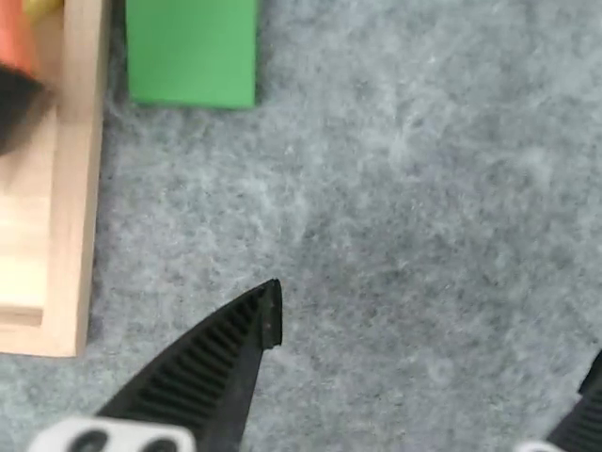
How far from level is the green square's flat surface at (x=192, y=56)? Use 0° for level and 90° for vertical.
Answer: 4°
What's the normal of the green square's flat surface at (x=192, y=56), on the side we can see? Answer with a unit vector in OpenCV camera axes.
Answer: (0.06, 0.18, -0.98)
